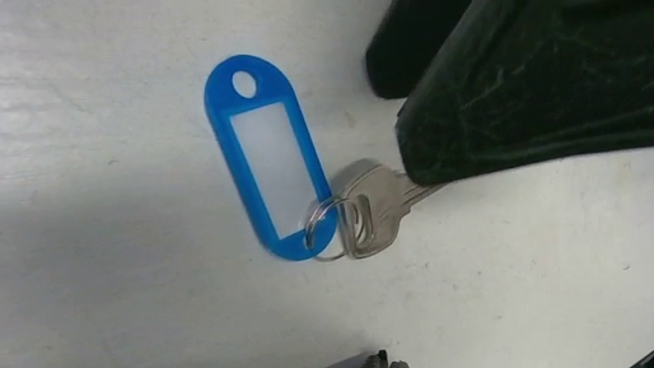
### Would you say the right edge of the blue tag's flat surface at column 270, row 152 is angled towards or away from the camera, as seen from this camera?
away

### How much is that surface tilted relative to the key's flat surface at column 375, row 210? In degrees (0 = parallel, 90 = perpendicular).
3°

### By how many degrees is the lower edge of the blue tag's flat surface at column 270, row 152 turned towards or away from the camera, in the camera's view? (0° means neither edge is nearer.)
towards by 7°

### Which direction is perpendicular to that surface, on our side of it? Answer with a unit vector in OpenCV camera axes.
(0.52, -0.06, -0.85)

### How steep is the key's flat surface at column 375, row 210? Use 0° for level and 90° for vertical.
3°

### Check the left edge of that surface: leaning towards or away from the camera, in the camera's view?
towards

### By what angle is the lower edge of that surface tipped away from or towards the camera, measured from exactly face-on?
away by 3°

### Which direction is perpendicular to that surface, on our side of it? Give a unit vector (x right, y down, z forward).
(0.52, 0.00, -0.85)

